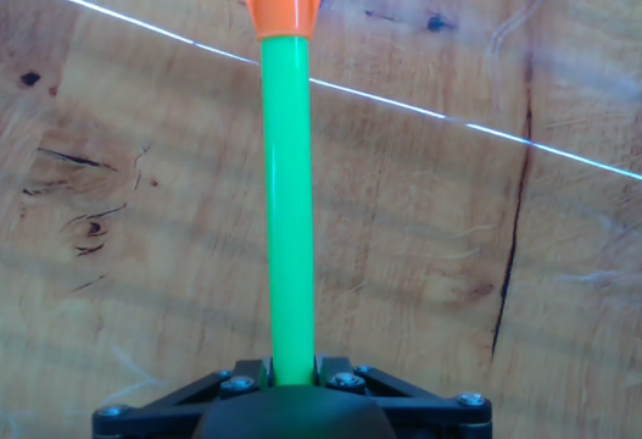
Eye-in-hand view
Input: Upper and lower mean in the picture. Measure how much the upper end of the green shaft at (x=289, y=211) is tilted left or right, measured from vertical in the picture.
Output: Left by 1°.
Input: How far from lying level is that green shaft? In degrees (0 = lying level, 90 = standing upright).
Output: 11°.
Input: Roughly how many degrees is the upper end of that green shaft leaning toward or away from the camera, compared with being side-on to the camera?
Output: Toward by 5°.
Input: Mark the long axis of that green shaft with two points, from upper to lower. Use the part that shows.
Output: (x=285, y=36) and (x=293, y=385)
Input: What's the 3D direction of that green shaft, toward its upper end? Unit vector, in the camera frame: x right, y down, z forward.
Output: x=-0.02, y=-0.99, z=-0.10
